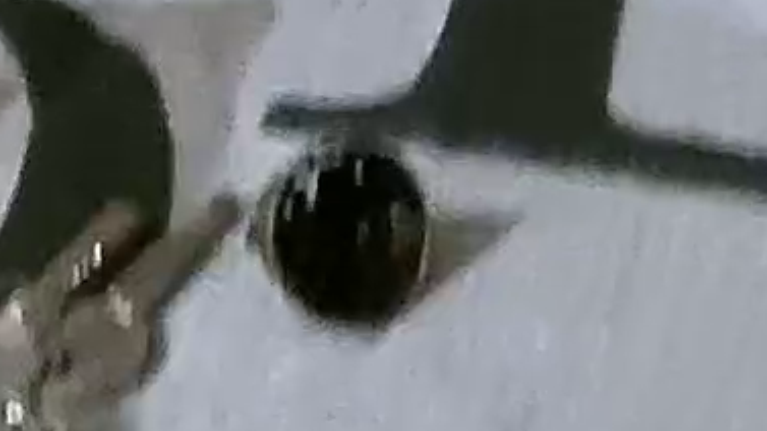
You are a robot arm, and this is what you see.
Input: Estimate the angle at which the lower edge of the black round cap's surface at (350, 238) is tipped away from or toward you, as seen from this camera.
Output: 4° away
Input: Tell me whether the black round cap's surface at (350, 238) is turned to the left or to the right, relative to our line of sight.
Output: right
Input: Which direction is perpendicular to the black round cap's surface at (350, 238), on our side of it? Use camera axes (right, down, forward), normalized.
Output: (0.44, 0.05, -0.90)
